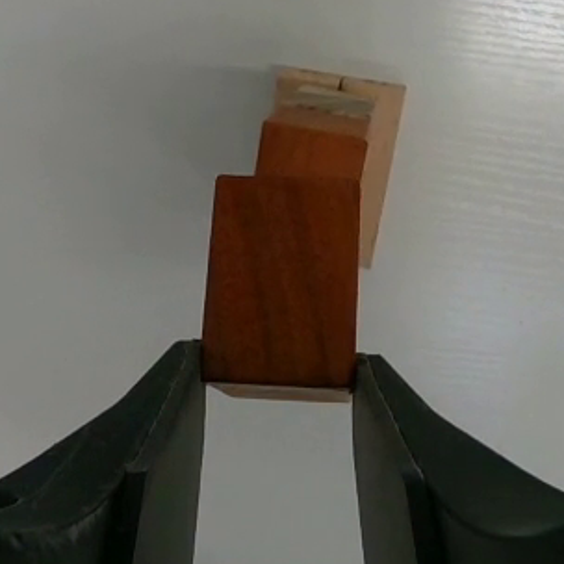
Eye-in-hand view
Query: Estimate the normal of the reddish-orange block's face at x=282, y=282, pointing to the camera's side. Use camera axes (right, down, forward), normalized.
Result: (-0.04, -0.19, -0.98)
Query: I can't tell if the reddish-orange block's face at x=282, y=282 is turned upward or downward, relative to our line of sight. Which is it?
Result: Upward.
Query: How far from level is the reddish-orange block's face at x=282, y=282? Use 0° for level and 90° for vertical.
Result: 34°.
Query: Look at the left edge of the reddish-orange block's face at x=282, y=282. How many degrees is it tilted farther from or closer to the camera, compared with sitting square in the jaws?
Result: Farther from the camera by 2°.
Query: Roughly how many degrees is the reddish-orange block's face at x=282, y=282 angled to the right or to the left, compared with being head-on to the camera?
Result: To the left by 2°.
